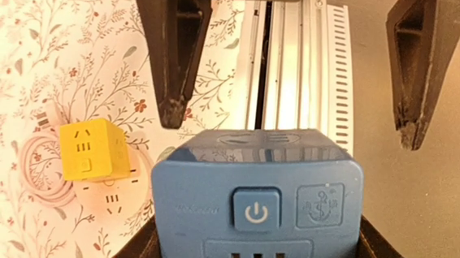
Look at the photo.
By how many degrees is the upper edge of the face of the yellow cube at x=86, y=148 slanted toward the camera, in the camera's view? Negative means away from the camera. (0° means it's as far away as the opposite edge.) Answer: -8
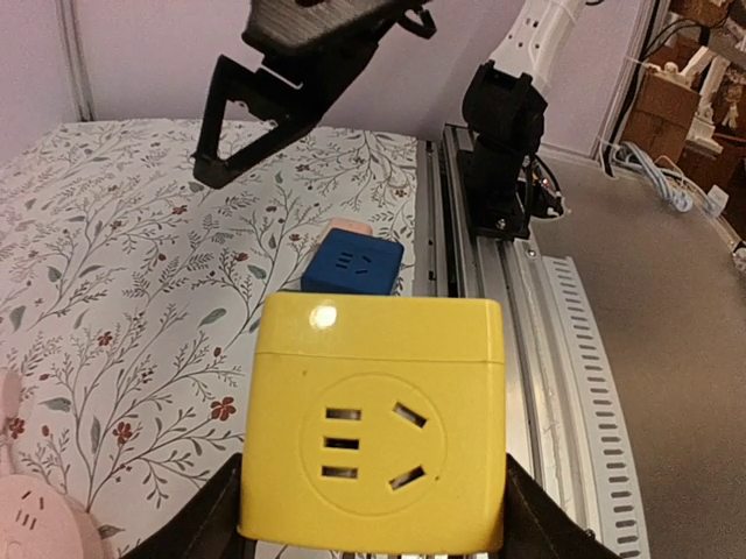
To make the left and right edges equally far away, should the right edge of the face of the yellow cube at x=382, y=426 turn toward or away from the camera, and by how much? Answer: Turn it 1 deg away from the camera
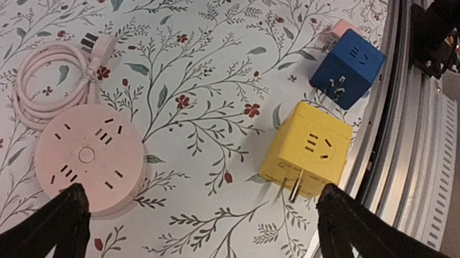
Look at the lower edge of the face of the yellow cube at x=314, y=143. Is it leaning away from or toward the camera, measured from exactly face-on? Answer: Toward
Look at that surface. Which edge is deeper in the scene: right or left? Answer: Right
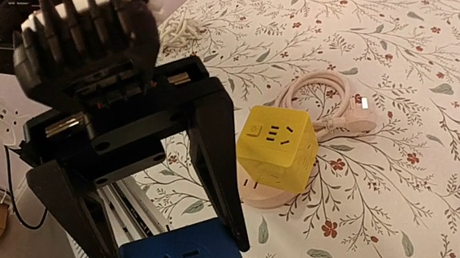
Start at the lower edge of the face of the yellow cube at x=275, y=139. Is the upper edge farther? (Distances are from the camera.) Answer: Yep
